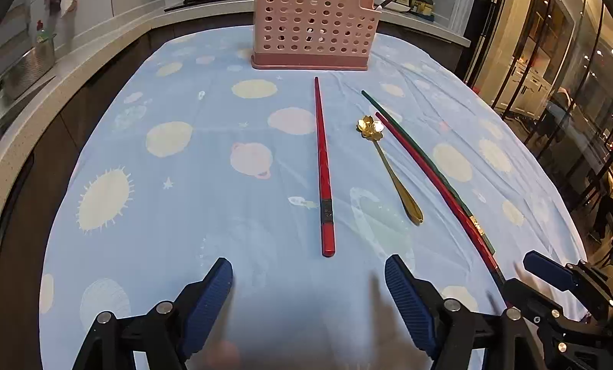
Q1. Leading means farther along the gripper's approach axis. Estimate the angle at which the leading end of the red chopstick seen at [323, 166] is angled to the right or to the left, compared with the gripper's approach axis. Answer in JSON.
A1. {"direction": "none", "degrees": 0}

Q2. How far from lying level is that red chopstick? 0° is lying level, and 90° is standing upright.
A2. 1°.

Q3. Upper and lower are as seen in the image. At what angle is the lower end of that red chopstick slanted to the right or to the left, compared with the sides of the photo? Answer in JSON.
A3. {"direction": "right", "degrees": 4}

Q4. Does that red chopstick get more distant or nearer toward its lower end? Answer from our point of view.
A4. Nearer.

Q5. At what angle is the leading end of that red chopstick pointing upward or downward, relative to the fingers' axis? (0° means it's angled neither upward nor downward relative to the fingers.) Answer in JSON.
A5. {"direction": "up", "degrees": 36}

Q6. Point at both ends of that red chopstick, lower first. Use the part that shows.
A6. [329, 256] and [316, 76]

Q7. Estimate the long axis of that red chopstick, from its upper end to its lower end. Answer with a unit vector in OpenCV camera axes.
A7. [0.00, 0.76, -0.65]

